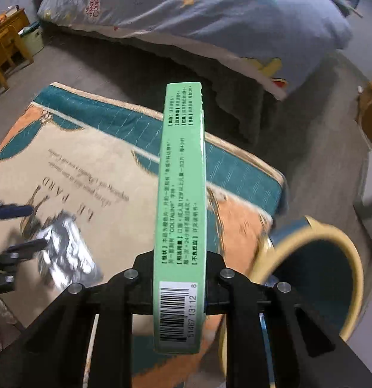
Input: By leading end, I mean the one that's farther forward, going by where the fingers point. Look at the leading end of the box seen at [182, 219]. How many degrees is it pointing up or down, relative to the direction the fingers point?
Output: Up by 59°.
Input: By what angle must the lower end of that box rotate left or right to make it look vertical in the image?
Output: Turn it right by 1°.
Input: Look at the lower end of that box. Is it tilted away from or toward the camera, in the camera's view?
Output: Toward.
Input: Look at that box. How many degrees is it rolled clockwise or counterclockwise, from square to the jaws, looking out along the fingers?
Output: Clockwise by 2°.
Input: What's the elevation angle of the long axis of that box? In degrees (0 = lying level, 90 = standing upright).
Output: 0°.
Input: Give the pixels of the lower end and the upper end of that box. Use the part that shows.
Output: [178, 354] and [185, 81]
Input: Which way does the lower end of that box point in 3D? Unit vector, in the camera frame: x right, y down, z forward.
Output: [-0.02, 0.96, -0.29]
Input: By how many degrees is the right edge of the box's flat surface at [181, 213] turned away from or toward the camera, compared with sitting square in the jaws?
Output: Toward by 5°.
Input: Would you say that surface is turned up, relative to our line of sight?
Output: Yes.
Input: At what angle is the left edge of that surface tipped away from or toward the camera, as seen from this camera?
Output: Away by 4°.
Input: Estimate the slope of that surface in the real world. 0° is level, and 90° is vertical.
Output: 6°.
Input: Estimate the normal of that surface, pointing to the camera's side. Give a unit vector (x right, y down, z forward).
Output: [-0.05, -0.29, -0.96]
